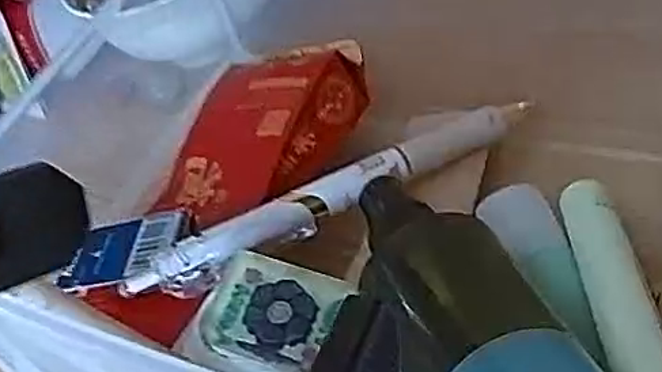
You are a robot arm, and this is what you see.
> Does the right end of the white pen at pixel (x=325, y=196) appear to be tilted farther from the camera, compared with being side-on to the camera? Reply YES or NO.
YES
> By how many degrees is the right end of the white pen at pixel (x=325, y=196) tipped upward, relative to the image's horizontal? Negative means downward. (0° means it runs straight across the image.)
25
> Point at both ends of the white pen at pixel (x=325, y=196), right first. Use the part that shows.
(x=530, y=102) and (x=122, y=289)
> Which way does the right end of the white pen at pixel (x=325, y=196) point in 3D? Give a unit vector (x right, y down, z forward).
(0.86, -0.39, 0.34)
